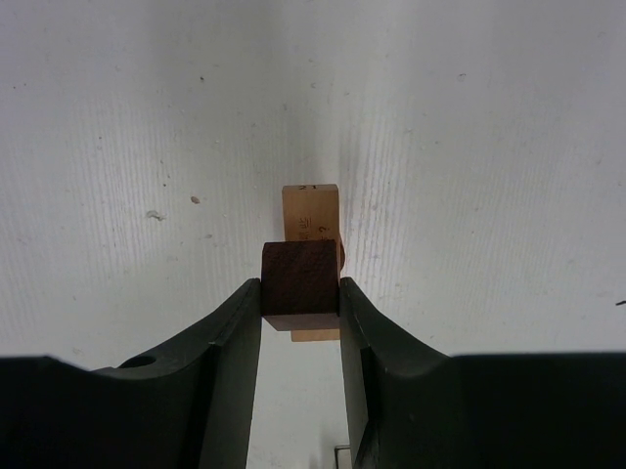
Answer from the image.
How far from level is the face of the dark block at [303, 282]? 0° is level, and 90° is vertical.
37°.
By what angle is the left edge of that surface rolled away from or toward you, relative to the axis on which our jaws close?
Away by 2°.
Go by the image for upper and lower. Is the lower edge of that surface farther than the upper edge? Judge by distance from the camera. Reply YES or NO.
NO
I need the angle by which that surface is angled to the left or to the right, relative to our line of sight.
Left by 5°.
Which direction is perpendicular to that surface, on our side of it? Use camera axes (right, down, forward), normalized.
(-0.05, -0.31, -0.95)
